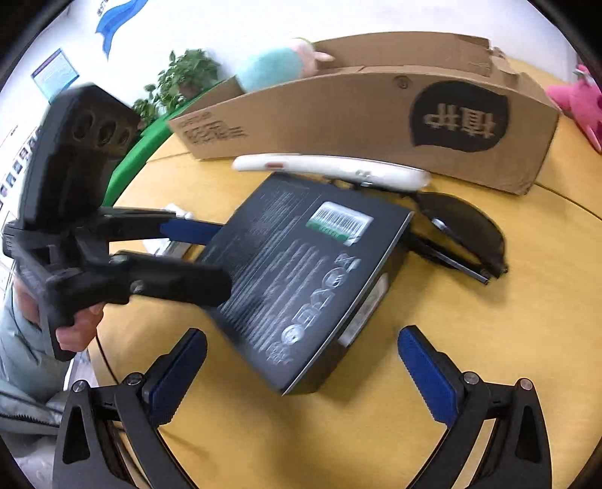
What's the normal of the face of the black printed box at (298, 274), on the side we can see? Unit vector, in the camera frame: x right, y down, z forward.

(-0.38, -0.53, -0.76)

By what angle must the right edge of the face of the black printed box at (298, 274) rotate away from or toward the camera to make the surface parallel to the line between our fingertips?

turn it 22 degrees away from the camera

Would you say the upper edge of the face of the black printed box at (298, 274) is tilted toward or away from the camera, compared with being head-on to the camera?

away

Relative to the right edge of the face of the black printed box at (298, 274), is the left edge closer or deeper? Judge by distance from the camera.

deeper

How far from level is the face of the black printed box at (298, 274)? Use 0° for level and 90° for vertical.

1 degree

